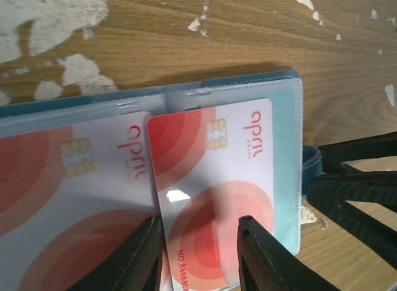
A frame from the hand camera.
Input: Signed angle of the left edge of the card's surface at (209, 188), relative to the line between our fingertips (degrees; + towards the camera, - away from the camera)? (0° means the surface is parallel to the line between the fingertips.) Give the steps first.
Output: Normal (right, down, forward): (0.42, 0.20, -0.89)
Line between the fingertips: (1.00, -0.01, 0.00)
Result: 25
